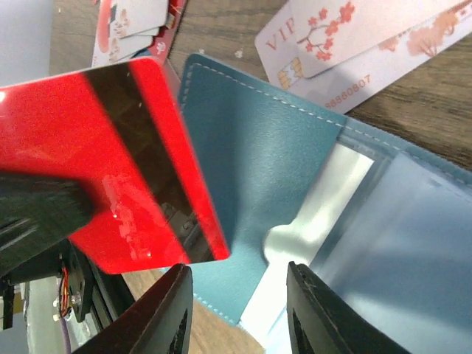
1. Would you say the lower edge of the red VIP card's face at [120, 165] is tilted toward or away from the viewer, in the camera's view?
away
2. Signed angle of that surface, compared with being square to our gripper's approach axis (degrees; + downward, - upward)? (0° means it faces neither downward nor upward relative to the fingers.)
17
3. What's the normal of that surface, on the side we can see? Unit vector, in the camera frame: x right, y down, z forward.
(0.08, 0.67, -0.74)
